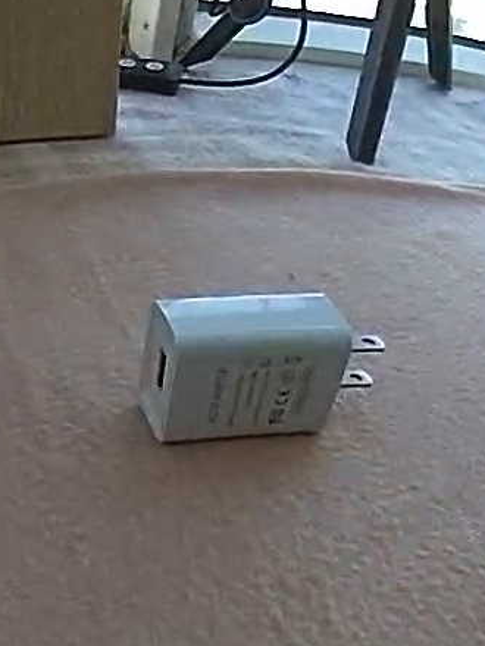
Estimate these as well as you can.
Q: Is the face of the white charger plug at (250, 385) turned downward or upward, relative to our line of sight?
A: Down.
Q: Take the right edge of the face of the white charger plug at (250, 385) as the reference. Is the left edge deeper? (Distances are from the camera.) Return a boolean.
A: False
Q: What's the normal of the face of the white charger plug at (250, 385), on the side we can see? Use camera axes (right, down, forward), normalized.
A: [0.32, 0.54, -0.78]
